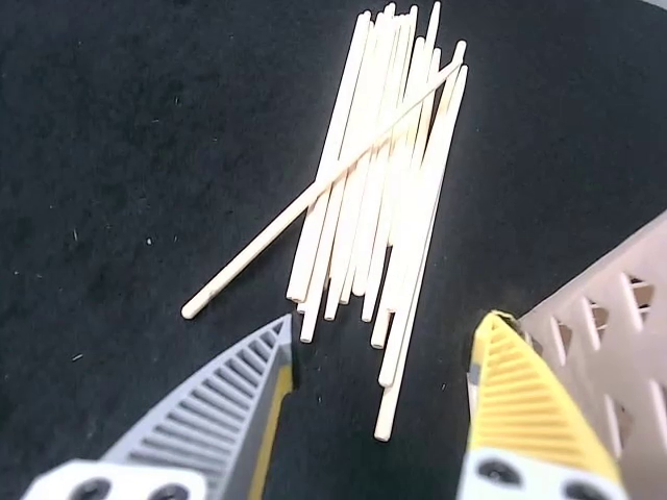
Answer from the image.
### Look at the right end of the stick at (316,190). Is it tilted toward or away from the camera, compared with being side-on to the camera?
Away

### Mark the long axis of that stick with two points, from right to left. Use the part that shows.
(458,60) and (181,314)

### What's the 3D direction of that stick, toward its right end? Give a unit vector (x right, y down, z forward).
[0.65, -0.66, 0.38]

